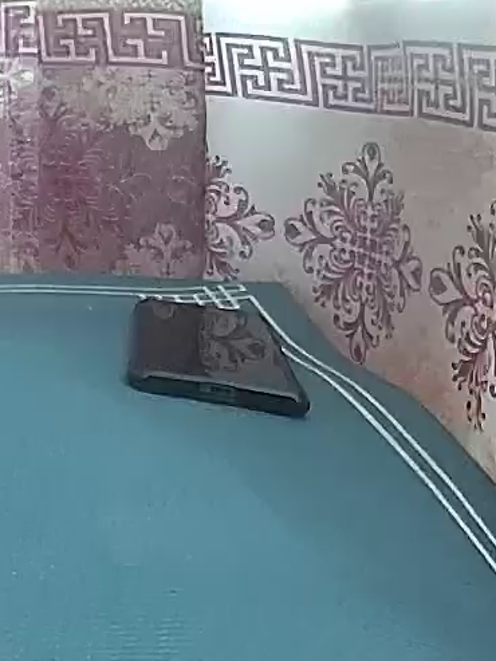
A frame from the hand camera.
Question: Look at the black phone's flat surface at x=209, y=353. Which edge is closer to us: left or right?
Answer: The left edge

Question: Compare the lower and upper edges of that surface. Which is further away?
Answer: The upper edge

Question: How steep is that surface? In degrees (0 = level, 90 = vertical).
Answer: 1°

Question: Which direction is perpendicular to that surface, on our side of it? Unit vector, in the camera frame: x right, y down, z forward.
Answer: x=0.15, y=-0.96, z=-0.22

